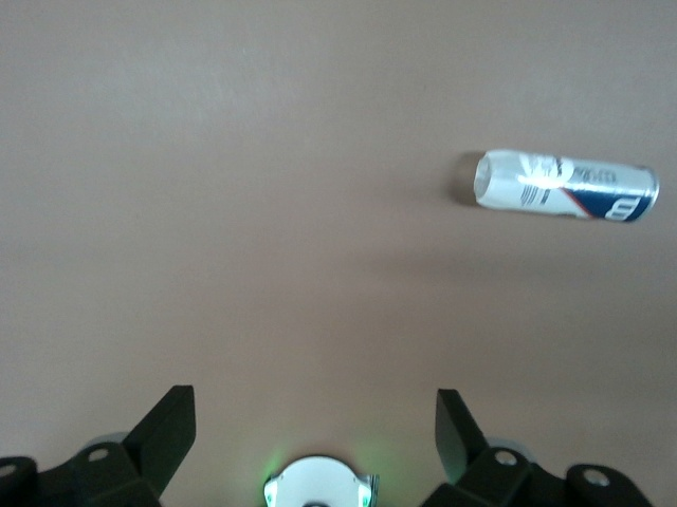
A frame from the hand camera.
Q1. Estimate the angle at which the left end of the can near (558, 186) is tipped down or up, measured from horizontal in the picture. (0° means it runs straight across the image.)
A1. 6° up.

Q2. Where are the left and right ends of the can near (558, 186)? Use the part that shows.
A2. (475, 177) and (657, 197)

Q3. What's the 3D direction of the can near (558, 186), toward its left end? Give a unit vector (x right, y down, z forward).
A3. [-0.99, -0.11, 0.01]

